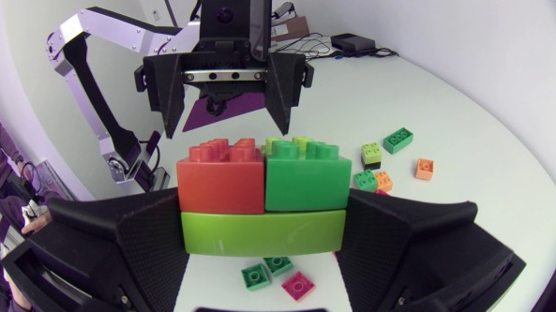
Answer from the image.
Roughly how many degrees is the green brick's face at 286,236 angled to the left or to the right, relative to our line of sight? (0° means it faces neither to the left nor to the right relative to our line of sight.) To the right by 10°
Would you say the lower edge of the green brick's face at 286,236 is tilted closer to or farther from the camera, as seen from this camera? Farther from the camera
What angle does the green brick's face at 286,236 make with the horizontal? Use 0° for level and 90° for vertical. 63°
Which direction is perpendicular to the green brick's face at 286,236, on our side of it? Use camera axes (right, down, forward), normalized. x=0.11, y=0.21, z=-0.97
